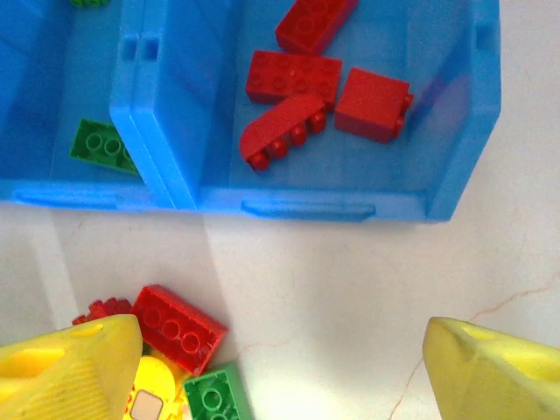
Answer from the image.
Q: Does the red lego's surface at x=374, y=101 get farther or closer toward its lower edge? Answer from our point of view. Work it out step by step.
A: Normal (right, down, forward): x=-0.15, y=-0.11, z=-0.98
Result: Closer.
